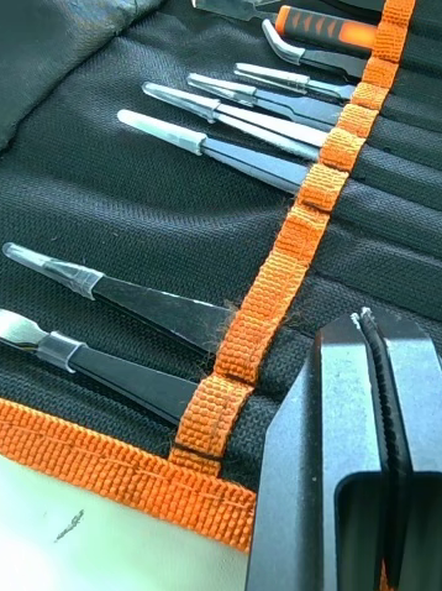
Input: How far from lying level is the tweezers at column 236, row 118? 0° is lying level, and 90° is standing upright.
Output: 2 degrees.
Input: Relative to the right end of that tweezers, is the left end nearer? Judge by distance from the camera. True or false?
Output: False.
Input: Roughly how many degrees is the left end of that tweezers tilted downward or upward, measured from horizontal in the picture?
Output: Up by 18 degrees.
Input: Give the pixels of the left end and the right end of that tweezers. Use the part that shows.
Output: column 142, row 87 and column 323, row 147
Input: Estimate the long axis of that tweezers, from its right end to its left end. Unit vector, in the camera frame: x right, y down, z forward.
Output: (-0.89, -0.35, 0.29)
